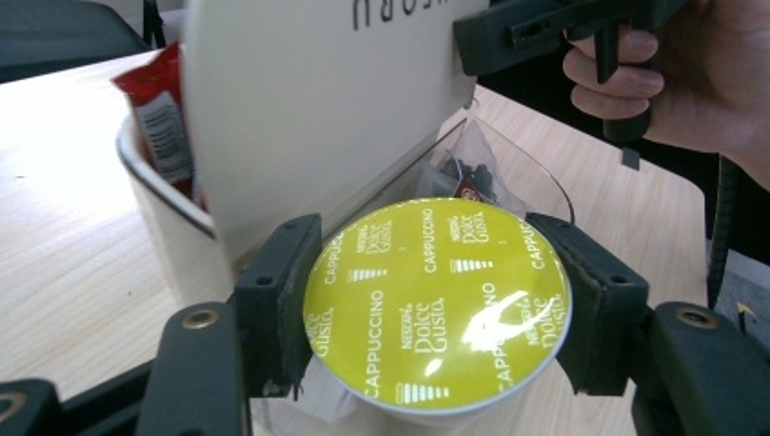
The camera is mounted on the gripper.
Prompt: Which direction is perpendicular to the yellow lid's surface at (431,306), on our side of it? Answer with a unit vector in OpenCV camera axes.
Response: x=-0.15, y=-0.68, z=-0.72

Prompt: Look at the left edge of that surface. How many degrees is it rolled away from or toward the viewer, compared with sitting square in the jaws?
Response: Away from the viewer by 9 degrees.

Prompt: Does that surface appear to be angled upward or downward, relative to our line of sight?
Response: Upward.

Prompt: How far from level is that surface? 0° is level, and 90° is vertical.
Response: 19 degrees.

